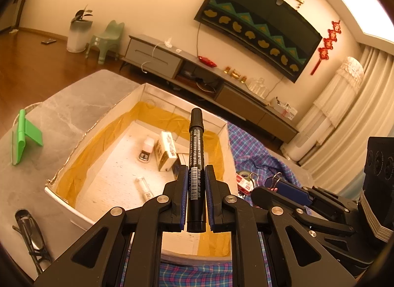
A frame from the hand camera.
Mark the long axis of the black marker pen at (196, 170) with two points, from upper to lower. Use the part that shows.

(196, 107) and (196, 233)

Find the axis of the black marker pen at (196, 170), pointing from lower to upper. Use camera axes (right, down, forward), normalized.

[0.00, -0.77, 0.64]

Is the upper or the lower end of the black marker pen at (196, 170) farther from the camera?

the upper end

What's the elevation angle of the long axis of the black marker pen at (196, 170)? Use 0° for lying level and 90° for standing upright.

7°

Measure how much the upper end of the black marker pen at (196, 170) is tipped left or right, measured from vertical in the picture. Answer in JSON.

{"direction": "none", "degrees": 0}

